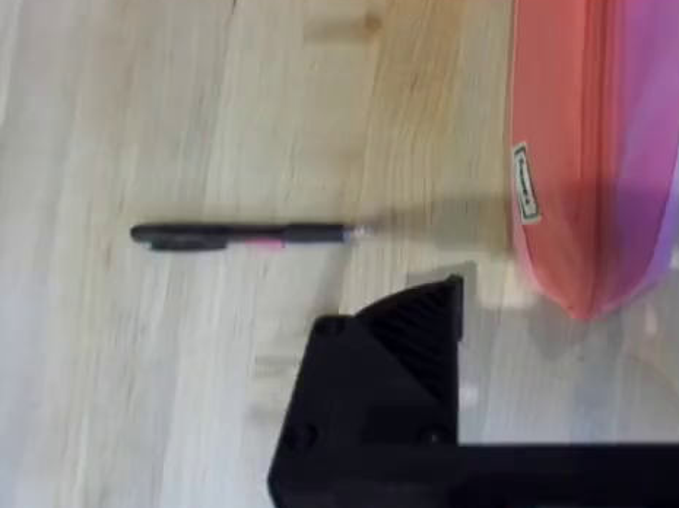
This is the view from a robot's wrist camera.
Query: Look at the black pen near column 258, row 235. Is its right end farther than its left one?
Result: No.
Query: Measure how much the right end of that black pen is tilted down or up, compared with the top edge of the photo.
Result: Up by 2°.
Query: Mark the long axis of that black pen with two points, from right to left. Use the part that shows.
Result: column 368, row 232 and column 130, row 239
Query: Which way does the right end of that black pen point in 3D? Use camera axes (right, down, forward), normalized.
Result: [0.94, -0.03, -0.33]
